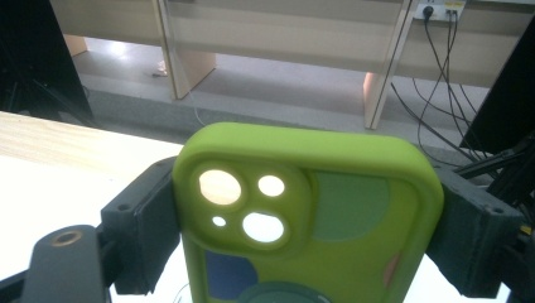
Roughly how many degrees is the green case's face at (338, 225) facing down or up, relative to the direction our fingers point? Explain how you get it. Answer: Normal (right, down, forward): (-0.10, 0.35, -0.93)
Fingers: (0.00, -0.31, 0.95)
Result: 3 deg down
